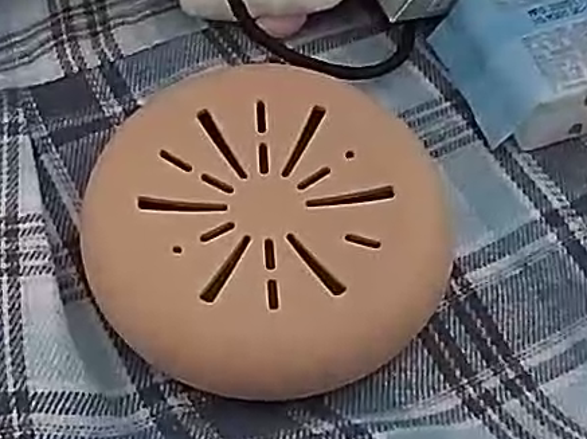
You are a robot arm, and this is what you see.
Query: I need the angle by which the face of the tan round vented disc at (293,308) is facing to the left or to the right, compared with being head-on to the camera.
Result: right by 2 deg
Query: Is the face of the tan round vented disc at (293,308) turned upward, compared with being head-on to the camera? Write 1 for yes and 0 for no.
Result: 1
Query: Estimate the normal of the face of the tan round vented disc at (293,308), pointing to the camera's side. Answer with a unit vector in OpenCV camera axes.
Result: (0.03, -0.51, -0.86)
